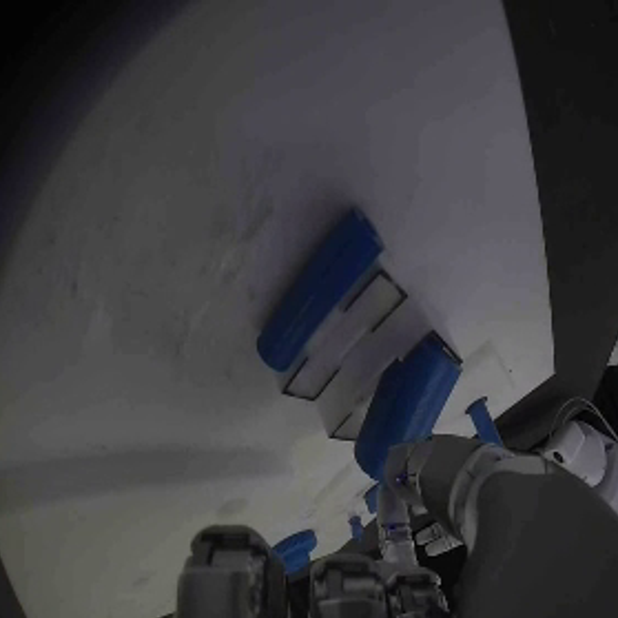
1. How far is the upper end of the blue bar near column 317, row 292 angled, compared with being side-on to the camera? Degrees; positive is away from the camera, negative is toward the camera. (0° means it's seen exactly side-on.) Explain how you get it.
Ends: upper column 373, row 227; lower column 268, row 363
Axis, lower to upper (right, down, forward): [0.63, -0.68, -0.37]
Result: -20
